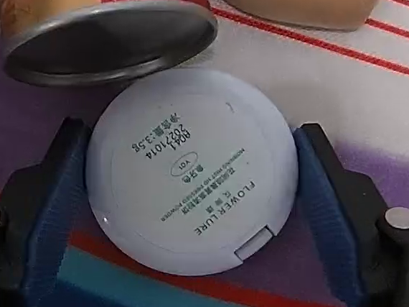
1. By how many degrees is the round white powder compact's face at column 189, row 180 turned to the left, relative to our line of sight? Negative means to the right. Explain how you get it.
Normal (right, down, forward): (-0.02, -0.03, -1.00)
Result: 3
